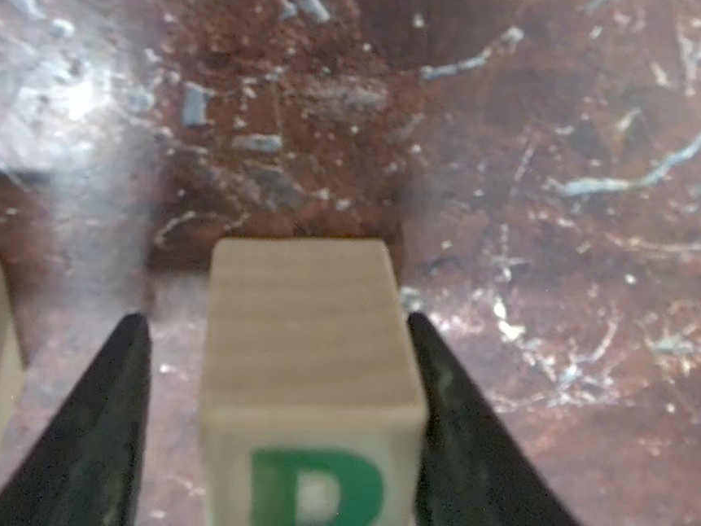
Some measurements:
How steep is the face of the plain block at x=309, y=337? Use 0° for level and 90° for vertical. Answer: 86°
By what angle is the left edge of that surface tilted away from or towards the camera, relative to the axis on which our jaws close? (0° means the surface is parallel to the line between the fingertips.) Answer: Towards by 2°
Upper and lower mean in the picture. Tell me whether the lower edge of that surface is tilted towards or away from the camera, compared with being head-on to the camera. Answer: Towards
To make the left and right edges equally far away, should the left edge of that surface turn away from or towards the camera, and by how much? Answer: Turn it away from the camera by 5°
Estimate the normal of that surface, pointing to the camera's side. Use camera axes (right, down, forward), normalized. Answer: x=0.11, y=-0.66, z=-0.74
